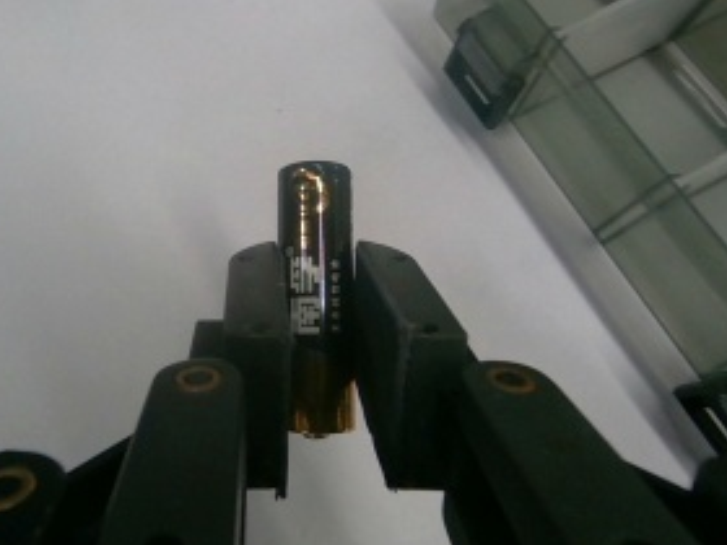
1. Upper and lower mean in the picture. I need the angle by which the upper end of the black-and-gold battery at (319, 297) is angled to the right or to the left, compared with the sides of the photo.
3 degrees left.
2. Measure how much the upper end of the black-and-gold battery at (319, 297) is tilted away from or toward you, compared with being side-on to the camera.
13 degrees away.
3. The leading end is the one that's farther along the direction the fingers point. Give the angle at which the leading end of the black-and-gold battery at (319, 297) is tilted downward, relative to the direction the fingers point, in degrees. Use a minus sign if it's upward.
-56
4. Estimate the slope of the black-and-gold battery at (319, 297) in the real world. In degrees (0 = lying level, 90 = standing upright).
0 degrees.
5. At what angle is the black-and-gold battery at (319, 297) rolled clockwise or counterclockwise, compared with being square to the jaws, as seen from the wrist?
1 degree CCW.
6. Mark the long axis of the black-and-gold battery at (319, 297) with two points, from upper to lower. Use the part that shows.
(313, 161) and (325, 437)
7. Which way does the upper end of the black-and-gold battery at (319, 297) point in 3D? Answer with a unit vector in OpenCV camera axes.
x=-0.06, y=-0.96, z=0.26
